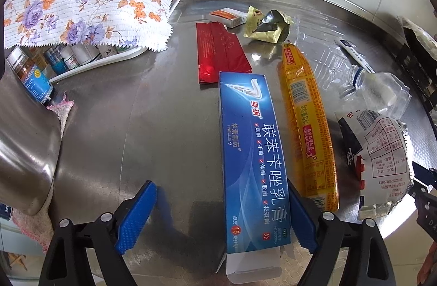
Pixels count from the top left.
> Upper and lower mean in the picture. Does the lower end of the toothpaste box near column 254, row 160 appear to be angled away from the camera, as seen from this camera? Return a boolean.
false
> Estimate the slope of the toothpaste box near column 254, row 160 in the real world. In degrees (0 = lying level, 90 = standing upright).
0°
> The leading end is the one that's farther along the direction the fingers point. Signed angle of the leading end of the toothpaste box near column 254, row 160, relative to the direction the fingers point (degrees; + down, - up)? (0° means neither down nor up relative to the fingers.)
-47
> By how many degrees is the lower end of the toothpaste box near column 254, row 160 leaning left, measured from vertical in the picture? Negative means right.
-7
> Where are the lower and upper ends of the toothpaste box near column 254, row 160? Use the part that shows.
column 261, row 252 and column 240, row 68
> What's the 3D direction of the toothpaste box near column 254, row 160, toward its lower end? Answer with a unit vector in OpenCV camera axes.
x=0.03, y=0.91, z=-0.42
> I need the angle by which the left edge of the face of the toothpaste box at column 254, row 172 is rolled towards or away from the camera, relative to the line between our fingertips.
towards the camera by 7°
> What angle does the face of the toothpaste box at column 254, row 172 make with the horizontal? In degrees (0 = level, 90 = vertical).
9°
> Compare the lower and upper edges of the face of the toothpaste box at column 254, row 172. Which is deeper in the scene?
the upper edge
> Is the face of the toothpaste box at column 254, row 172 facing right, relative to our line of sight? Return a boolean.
true
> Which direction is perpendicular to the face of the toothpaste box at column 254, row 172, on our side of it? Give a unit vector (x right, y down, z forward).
x=0.14, y=-0.42, z=-0.90
